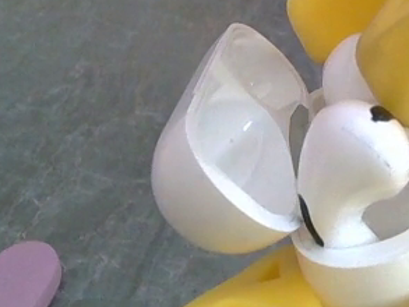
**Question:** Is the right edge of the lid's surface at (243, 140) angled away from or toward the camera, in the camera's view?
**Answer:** Away from the camera.

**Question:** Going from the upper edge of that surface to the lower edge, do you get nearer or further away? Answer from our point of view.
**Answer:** Nearer.

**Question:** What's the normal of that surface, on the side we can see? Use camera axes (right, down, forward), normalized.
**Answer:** (0.51, -0.66, -0.56)

